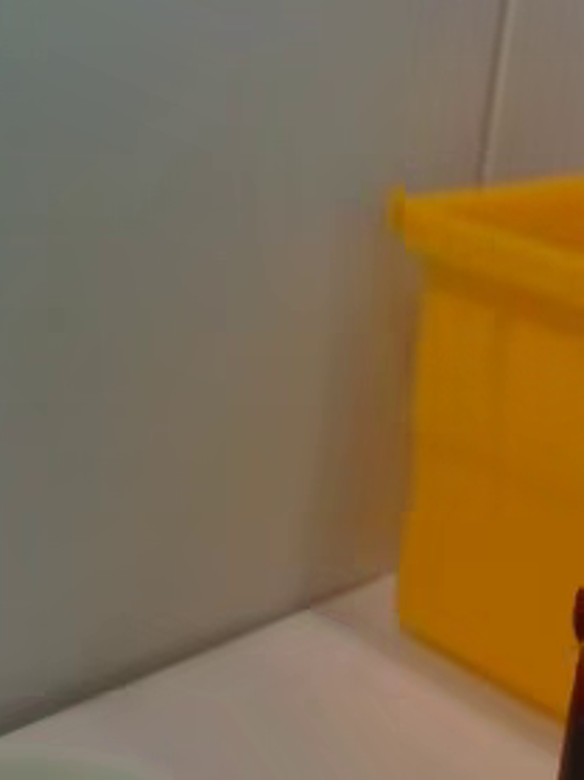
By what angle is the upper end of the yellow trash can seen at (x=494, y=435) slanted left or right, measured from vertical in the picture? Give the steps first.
Ends: upper (x=505, y=178); lower (x=482, y=703)
Result: 2° right
